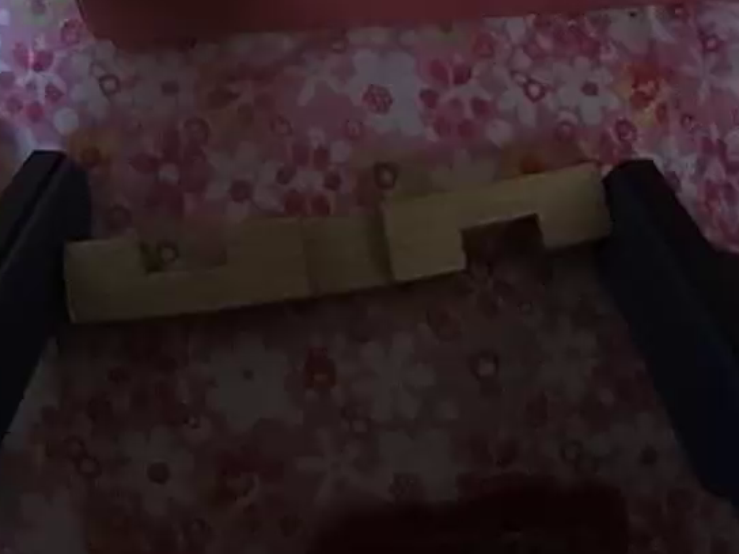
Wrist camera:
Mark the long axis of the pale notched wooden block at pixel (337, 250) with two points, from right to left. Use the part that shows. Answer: (606, 180) and (64, 299)
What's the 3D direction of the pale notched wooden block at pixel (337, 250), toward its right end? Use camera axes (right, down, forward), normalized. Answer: [0.97, -0.23, 0.10]
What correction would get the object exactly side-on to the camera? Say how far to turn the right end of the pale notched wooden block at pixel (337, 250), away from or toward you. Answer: turn it toward me by 5°
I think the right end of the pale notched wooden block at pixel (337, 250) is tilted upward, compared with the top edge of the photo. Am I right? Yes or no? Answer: yes
